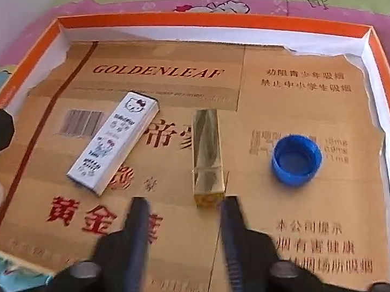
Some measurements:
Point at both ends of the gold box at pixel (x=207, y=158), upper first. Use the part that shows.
(x=205, y=109) and (x=209, y=206)
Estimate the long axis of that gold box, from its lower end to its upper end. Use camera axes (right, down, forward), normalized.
(-0.01, -0.78, 0.62)
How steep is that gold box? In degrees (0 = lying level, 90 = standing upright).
1°
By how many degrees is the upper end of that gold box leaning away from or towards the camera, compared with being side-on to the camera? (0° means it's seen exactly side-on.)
away by 37°
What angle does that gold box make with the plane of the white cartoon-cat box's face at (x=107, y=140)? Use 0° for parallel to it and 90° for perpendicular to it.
6°
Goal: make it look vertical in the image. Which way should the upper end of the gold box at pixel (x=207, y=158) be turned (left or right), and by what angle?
turn it right by 3°
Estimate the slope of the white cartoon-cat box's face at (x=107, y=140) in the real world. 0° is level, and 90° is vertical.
4°
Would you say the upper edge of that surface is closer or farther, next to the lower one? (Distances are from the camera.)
farther
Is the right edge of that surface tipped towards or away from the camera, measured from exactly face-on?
towards
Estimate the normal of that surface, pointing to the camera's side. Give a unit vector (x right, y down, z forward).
(-0.09, -0.53, -0.84)
